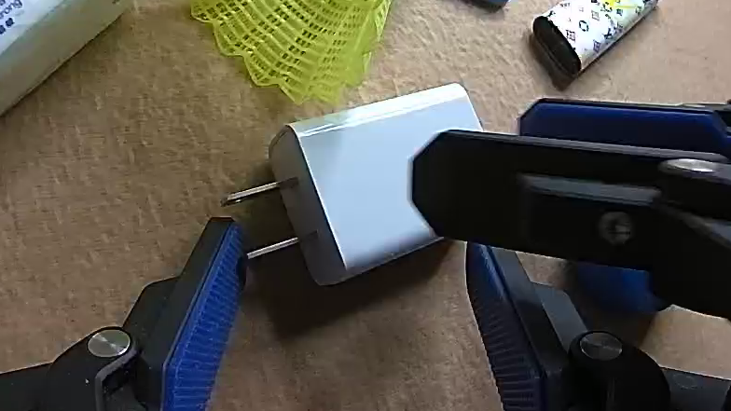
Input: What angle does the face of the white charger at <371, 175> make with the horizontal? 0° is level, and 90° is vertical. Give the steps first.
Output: Normal (right, down, forward): (0.39, -0.19, -0.90)
Up: (0.37, -0.19, -0.91)
Result: 1 degree.
